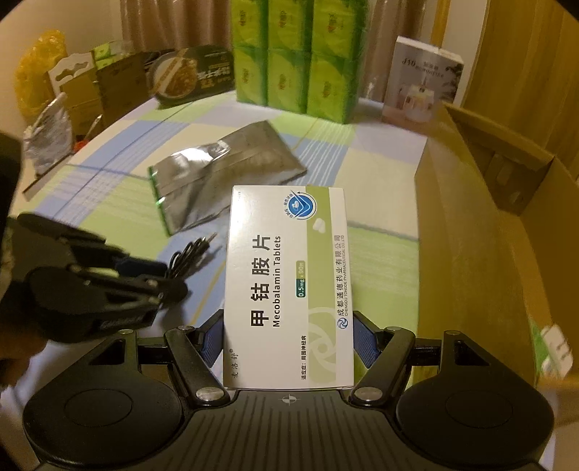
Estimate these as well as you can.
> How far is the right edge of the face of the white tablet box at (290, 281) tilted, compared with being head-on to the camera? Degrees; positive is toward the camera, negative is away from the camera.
-3
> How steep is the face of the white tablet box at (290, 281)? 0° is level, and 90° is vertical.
20 degrees
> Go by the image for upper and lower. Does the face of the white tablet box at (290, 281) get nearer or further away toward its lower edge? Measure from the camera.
nearer
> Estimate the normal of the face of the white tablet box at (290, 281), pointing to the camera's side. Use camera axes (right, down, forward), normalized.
(0.04, -0.37, -0.93)
